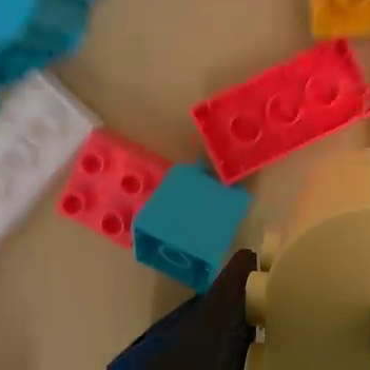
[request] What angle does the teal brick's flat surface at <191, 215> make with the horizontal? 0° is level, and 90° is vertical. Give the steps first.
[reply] Normal (right, down, forward): x=0.02, y=-0.41, z=-0.91
Up: x=-0.31, y=0.17, z=-0.93
Result: 39°.
